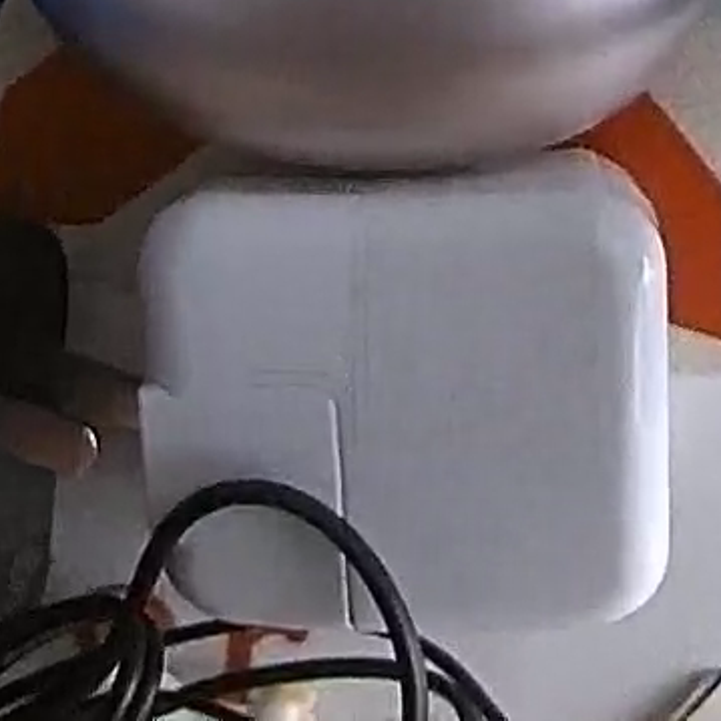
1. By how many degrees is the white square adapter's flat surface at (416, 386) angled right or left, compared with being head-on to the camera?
3° left
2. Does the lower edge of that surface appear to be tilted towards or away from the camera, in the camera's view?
away
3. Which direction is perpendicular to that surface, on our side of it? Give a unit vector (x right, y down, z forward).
(-0.10, 0.27, -0.96)
